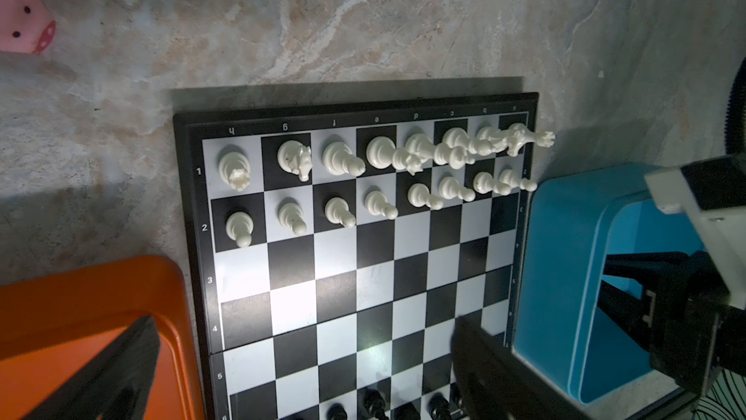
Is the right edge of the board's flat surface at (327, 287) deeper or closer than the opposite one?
Deeper.

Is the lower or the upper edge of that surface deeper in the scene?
Lower.

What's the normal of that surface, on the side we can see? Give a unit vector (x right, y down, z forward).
(0.52, 0.32, -0.80)

